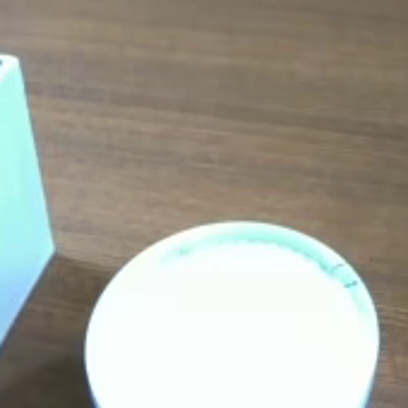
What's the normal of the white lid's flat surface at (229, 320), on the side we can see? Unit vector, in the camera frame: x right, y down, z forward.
(-0.05, -0.71, -0.70)

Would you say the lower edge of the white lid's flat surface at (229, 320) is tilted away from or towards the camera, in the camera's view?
Towards

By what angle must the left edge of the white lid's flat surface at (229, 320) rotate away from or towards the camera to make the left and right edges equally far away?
Turn it towards the camera by 3 deg

